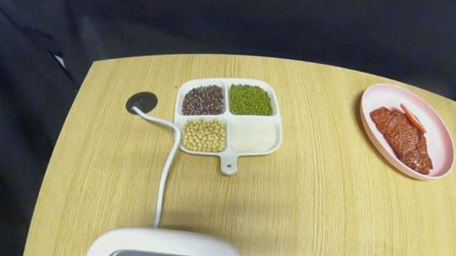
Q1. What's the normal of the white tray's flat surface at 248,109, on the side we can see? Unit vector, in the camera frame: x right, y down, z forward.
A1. [-0.02, -0.59, -0.81]

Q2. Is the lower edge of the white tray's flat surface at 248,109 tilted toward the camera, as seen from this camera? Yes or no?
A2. yes

